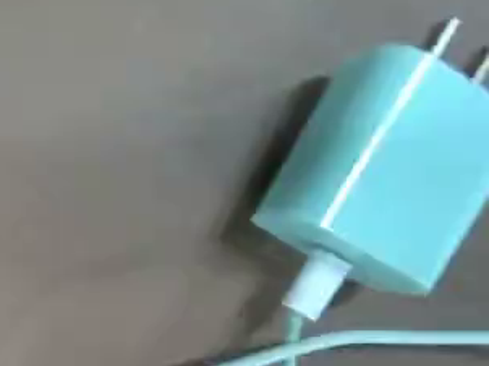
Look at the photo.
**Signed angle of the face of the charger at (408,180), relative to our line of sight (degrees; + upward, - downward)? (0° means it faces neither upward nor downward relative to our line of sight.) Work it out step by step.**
Normal (right, down, forward): (0.43, -0.07, -0.90)
Result: 4

